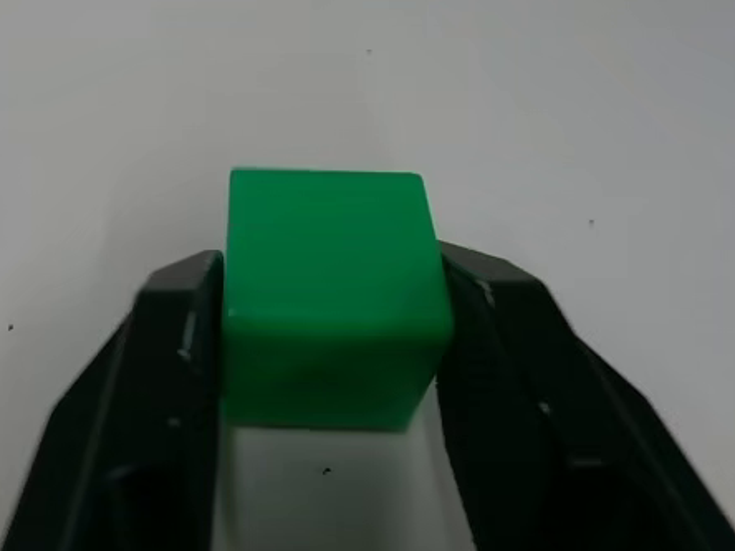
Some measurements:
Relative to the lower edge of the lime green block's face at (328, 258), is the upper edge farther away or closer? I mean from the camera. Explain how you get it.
Normal (right, down, forward): x=0.11, y=-0.60, z=-0.79
Result: farther away
